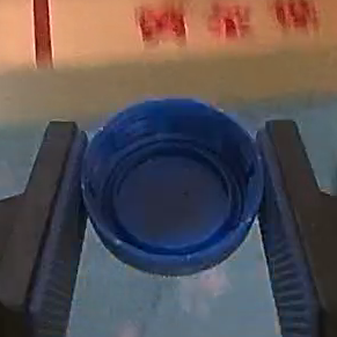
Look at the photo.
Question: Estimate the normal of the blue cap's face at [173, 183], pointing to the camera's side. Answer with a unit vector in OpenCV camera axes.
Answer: [0.07, -0.07, -1.00]

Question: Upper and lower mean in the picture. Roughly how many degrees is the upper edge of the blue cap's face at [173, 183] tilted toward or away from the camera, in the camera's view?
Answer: Away by 3 degrees

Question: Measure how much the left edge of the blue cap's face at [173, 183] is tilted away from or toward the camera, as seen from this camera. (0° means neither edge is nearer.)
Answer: Toward by 5 degrees

